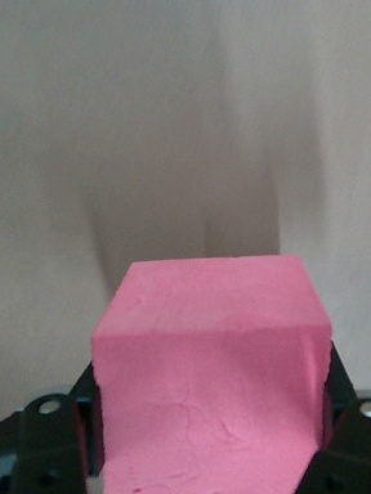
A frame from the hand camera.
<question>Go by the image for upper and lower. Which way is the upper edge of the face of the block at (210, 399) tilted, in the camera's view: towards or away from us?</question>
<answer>towards</answer>
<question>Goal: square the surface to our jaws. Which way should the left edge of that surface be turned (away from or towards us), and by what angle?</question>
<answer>turn it away from us by 4°</answer>
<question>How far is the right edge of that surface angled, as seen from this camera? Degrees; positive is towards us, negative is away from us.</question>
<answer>1</answer>
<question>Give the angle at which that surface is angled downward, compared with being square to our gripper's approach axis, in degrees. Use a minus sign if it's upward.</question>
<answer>5</answer>
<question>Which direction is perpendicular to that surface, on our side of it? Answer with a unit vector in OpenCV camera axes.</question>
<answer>[-0.06, 0.28, -0.96]</answer>
